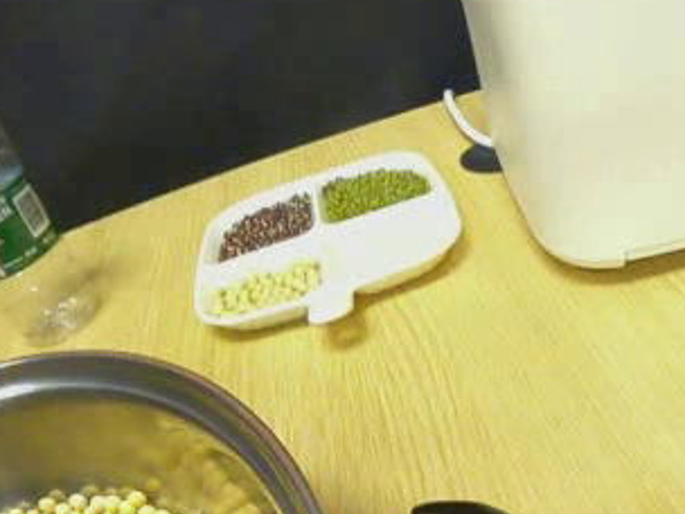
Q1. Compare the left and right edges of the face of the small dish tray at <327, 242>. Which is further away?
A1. left

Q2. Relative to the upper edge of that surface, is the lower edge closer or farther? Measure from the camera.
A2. closer

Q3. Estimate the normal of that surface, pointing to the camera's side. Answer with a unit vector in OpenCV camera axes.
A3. x=-0.35, y=-0.80, z=-0.49

